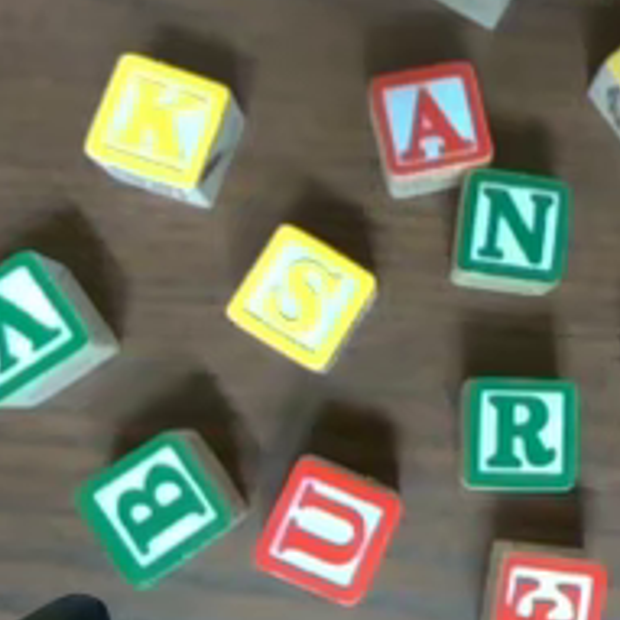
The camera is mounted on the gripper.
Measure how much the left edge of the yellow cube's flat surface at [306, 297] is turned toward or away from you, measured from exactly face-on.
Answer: away from me by 5 degrees
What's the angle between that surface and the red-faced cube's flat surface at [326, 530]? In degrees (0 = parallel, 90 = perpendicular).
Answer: 0 degrees
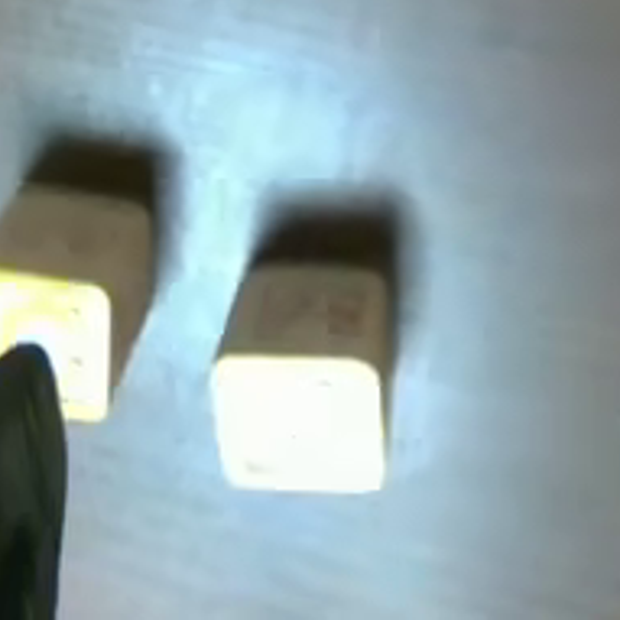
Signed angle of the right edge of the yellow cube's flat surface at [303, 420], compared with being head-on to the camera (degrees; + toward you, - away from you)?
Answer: 10
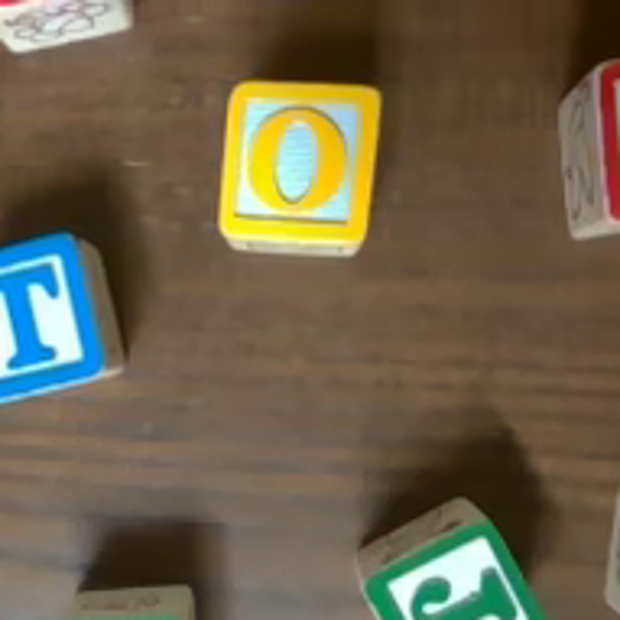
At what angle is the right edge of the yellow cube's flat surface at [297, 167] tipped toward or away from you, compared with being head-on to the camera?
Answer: toward me by 1 degree
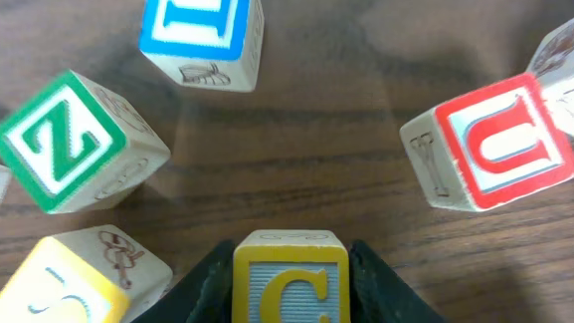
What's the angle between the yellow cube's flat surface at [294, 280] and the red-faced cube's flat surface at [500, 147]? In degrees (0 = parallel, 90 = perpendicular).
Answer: 2 degrees
